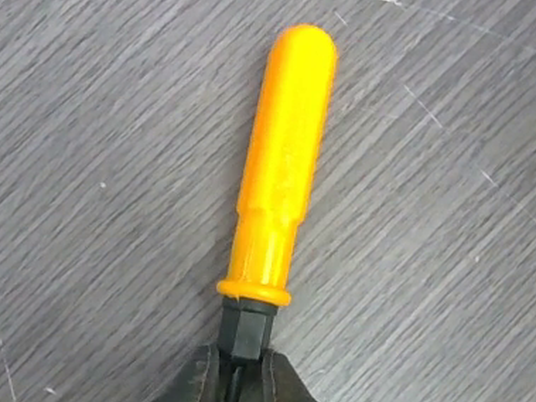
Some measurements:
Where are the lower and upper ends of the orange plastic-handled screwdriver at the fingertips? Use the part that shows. column 251, row 302 and column 309, row 25
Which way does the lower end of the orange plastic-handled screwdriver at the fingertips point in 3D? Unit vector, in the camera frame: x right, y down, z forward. [-0.20, 0.96, -0.20]
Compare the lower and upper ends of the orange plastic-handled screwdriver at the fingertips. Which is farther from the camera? upper
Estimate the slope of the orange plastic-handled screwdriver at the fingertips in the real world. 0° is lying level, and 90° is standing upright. 1°
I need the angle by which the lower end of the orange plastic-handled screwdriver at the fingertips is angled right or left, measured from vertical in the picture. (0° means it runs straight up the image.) 12° left
